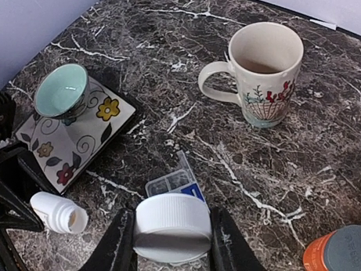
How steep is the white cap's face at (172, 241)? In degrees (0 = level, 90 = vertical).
67°

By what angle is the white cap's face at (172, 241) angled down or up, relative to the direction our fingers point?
down by 1°

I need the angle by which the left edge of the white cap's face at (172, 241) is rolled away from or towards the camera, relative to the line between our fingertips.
towards by 2°

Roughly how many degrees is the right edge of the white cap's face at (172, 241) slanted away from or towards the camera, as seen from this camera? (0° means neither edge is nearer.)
away by 5°

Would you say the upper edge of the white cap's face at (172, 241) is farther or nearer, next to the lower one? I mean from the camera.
nearer

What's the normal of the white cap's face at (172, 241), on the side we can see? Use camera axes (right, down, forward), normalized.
[0.07, 0.61, -0.79]

